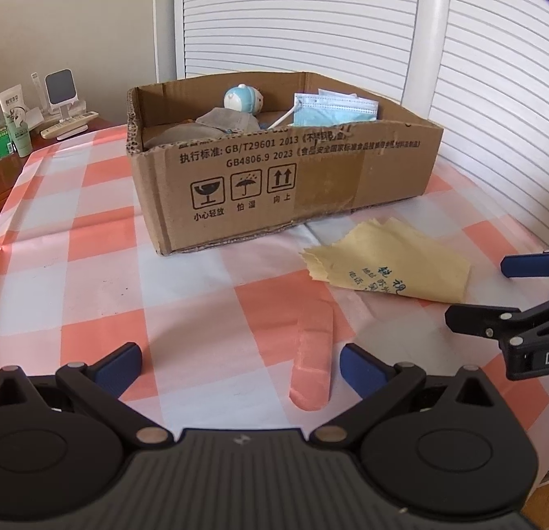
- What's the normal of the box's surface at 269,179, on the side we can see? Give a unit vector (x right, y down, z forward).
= x=0.42, y=0.67, z=-0.61
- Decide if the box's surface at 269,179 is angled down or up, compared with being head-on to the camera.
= Down
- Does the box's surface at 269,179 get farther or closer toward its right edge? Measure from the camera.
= Farther
